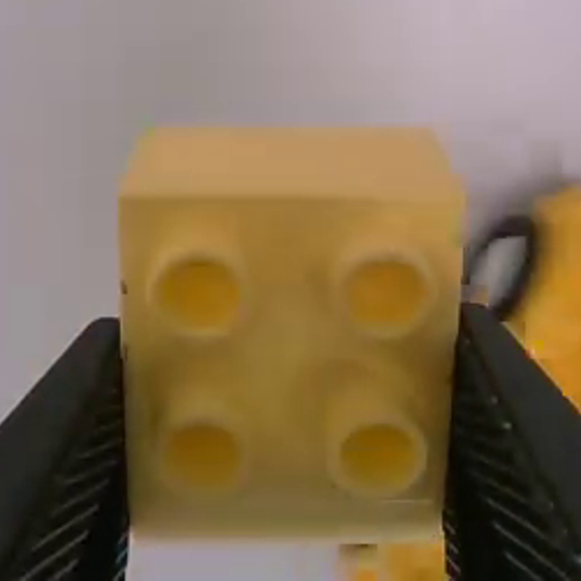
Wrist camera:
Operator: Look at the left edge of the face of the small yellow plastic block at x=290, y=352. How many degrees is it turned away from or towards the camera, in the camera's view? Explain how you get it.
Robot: Normal (right, down, forward): [-0.02, 0.31, -0.95]
Result: 1° away
